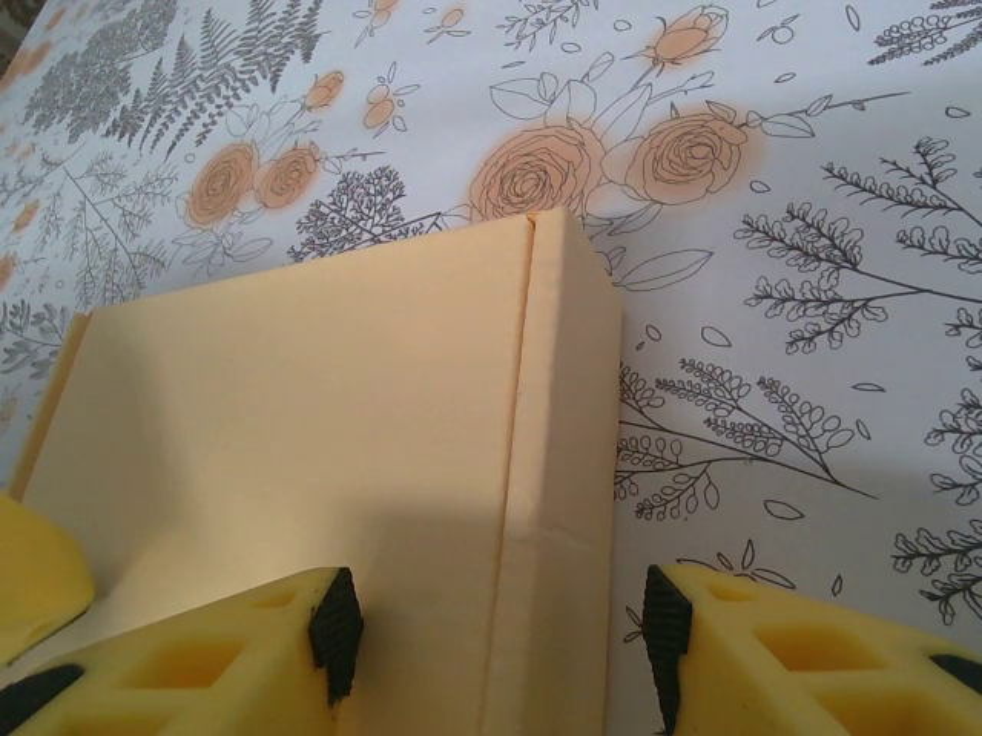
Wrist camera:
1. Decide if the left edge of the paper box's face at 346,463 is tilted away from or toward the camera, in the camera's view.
away
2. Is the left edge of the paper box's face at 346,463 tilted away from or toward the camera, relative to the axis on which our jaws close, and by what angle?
away by 27 deg
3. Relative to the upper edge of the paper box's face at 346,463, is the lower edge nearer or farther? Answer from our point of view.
nearer
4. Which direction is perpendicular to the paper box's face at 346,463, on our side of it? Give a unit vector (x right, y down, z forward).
(-0.46, -0.32, -0.83)
